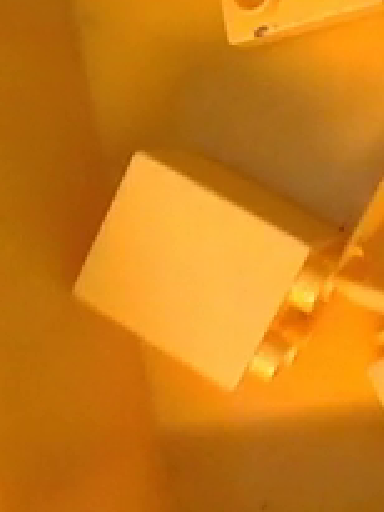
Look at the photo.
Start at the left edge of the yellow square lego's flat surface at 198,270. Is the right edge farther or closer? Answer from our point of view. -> Closer
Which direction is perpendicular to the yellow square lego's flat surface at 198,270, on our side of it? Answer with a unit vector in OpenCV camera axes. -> (-0.35, 0.05, -0.94)
